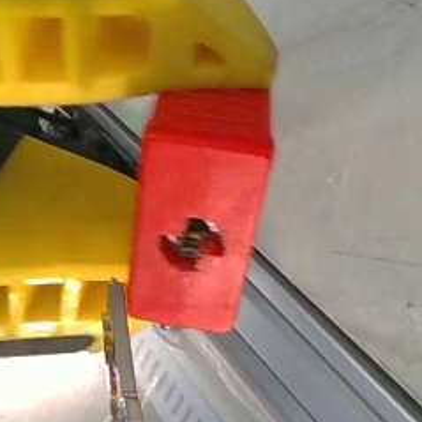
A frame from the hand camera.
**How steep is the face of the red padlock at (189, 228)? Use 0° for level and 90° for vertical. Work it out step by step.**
Normal (right, down, forward): x=-0.06, y=0.54, z=-0.84
Up: x=-0.73, y=-0.11, z=-0.67
Result: 57 degrees.

